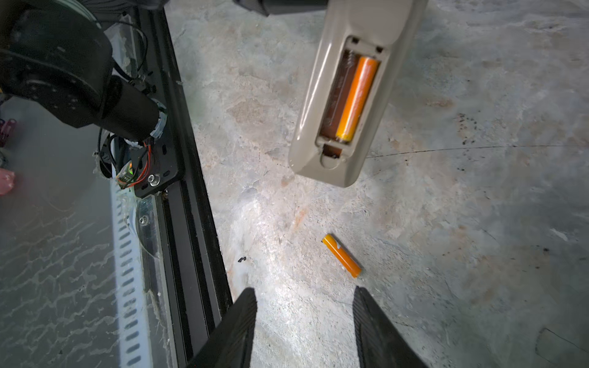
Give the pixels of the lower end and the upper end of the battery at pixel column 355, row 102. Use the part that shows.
column 342, row 142 and column 369, row 57
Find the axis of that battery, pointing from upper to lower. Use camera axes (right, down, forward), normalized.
(-0.23, 0.87, 0.43)
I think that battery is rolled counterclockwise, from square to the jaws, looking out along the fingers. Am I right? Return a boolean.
false
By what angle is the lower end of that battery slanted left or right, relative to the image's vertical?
left by 18 degrees
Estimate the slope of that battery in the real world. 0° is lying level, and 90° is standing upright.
35 degrees
